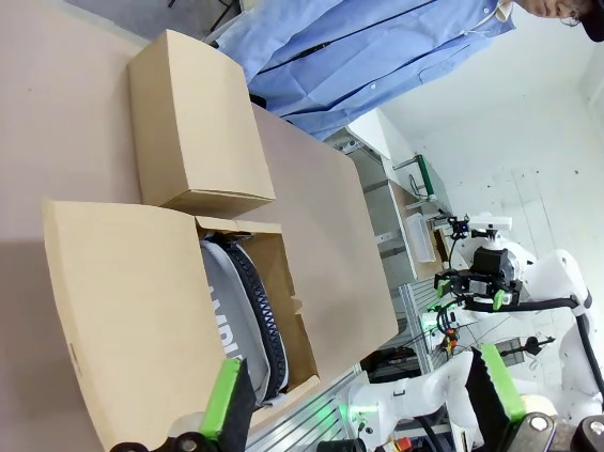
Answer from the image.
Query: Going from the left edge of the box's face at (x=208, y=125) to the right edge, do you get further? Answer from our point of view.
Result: yes
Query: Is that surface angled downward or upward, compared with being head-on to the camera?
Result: up
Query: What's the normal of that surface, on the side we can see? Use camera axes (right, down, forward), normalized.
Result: [0.84, -0.28, -0.47]
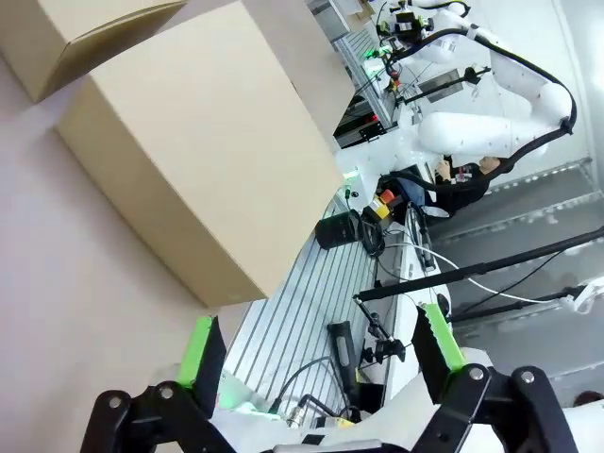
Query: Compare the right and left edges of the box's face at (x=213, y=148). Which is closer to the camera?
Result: left
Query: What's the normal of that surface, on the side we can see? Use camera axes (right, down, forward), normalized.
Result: [0.81, -0.21, -0.55]
